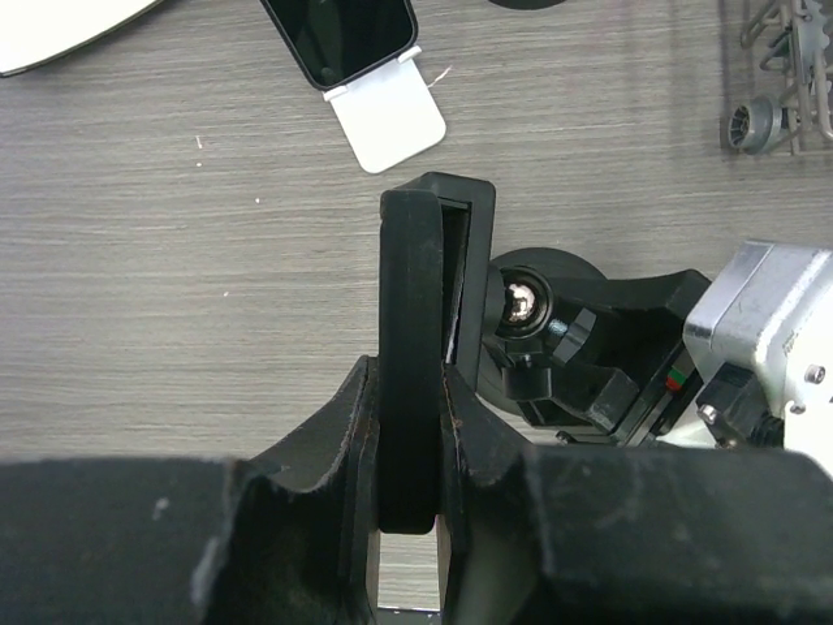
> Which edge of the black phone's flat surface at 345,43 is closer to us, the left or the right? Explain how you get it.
Normal (right, down, forward): x=0.28, y=0.74, z=-0.61
Result: the left edge
